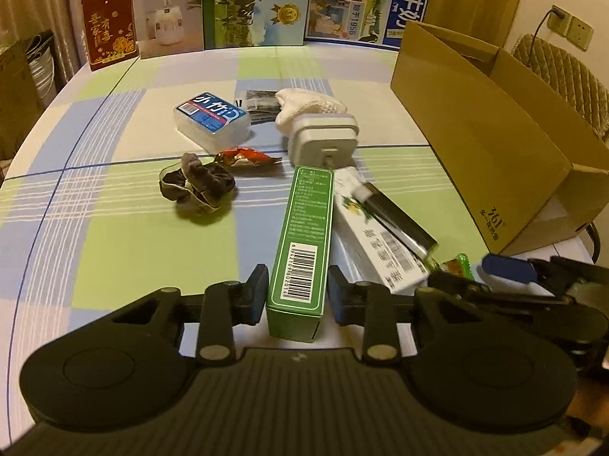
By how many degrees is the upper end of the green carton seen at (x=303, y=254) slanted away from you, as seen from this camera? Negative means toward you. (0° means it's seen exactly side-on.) 38
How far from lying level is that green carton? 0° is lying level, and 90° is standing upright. 5 degrees
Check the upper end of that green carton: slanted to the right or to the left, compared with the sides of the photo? to the right
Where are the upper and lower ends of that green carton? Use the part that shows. (x=316, y=168) and (x=290, y=340)
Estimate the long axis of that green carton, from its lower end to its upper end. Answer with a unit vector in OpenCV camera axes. [0.12, -0.76, 0.64]
